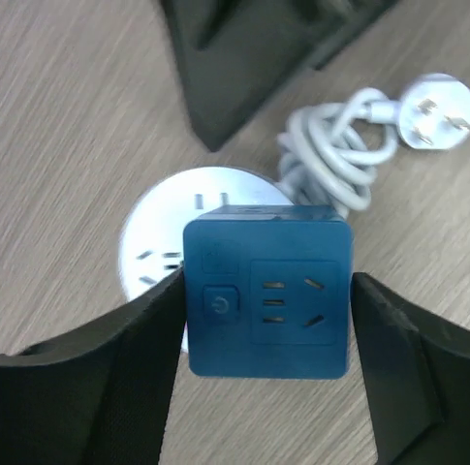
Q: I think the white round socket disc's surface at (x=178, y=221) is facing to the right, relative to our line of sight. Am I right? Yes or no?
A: No
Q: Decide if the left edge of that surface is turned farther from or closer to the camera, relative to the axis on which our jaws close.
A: Farther from the camera
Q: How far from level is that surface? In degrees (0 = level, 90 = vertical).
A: 2 degrees
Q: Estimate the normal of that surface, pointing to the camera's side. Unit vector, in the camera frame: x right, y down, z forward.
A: x=-0.33, y=0.02, z=-0.94
